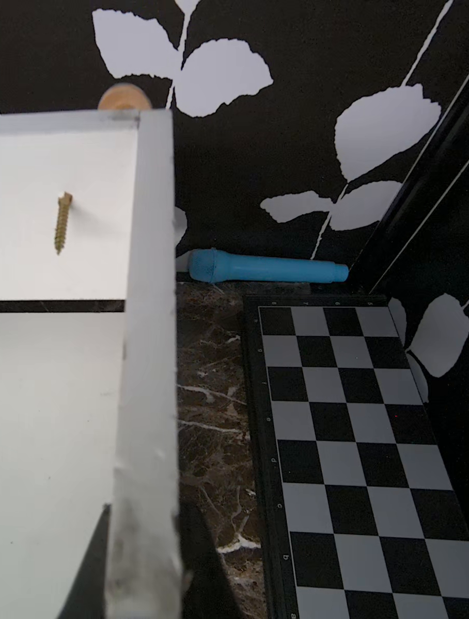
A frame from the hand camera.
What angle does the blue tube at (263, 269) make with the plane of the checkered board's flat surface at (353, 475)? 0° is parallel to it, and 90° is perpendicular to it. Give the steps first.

Ends: left (188, 265); right (348, 273)
Axis, right to left (right, down, forward): [-0.96, -0.04, -0.29]
Other normal: [0.13, -0.55, -0.83]
Result: 8°

